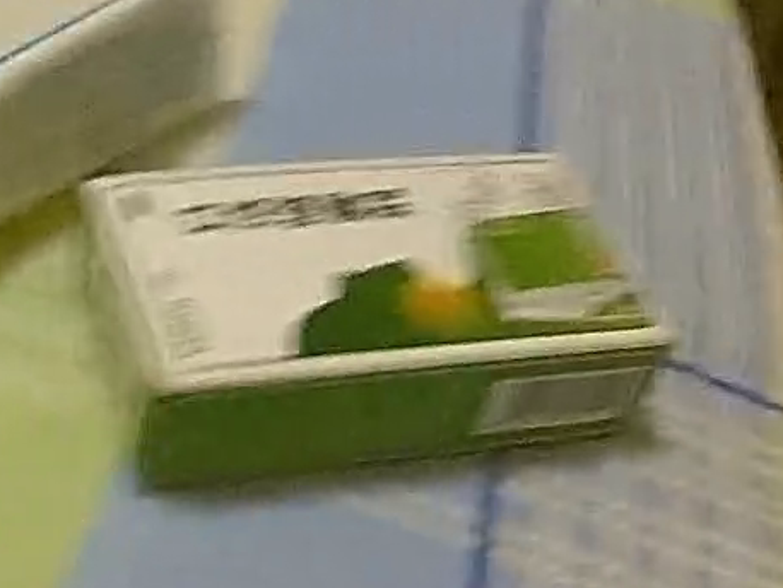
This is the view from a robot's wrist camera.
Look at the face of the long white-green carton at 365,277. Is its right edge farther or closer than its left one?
Farther.
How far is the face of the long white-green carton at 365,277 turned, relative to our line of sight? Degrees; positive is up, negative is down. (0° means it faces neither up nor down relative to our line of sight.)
47
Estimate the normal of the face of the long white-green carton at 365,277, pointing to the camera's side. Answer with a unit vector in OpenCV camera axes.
(0.27, -0.69, -0.67)
